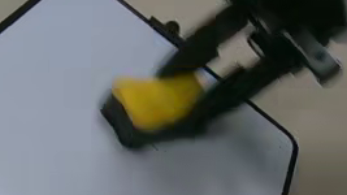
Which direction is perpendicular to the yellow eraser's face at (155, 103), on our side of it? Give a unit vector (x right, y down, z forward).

[0.50, -0.59, -0.64]

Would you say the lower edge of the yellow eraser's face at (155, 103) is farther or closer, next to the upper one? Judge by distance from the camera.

Closer.

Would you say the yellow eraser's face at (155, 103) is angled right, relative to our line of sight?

Yep.

